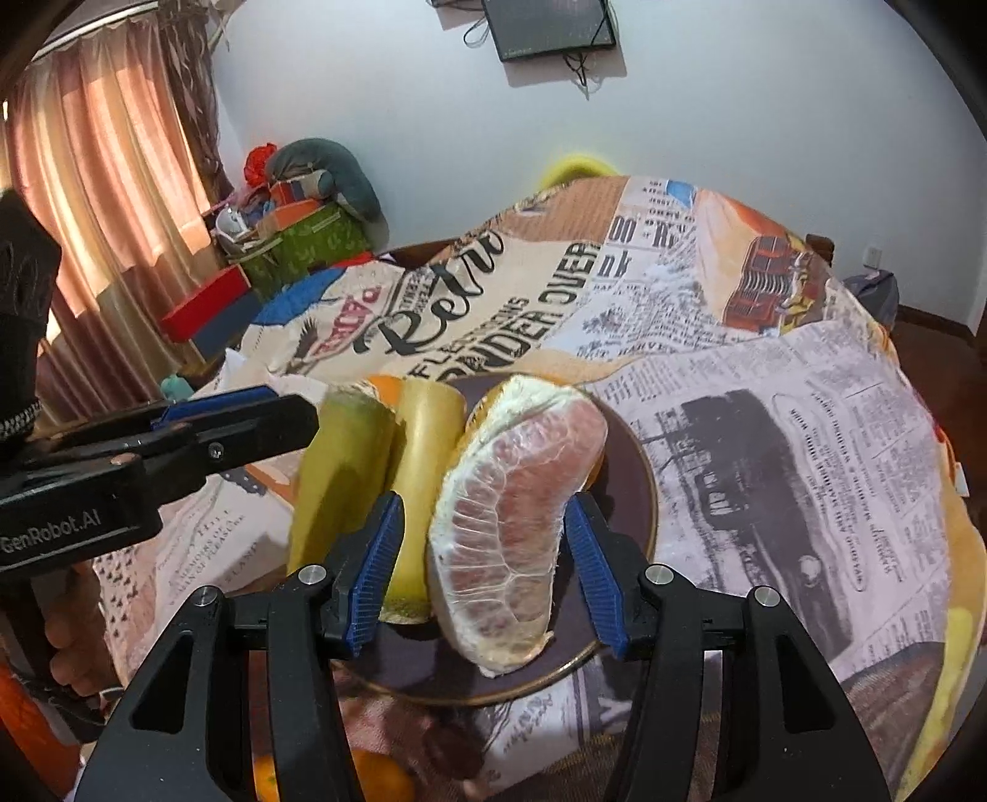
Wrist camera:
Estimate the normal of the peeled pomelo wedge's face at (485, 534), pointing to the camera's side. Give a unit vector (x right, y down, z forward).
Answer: (-0.01, -0.19, -0.98)
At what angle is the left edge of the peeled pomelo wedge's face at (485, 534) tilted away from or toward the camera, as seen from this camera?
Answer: 2° away from the camera
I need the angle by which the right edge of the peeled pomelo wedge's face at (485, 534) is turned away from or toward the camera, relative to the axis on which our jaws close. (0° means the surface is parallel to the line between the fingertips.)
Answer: 2° toward the camera
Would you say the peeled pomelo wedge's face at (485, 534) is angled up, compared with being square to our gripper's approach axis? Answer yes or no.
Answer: yes
